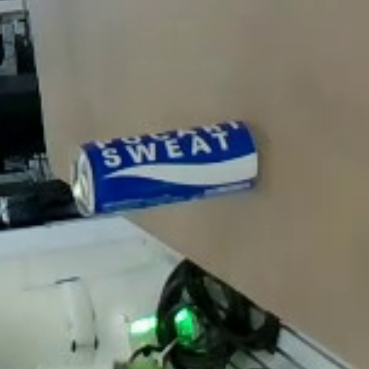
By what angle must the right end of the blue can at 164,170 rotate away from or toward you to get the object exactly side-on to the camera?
Turn it 14° toward me.
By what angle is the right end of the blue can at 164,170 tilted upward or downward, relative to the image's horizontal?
11° upward.
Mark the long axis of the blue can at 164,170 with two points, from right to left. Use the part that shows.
255,151 and 72,187
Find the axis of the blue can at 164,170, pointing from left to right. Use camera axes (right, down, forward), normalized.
[0.95, -0.18, 0.26]
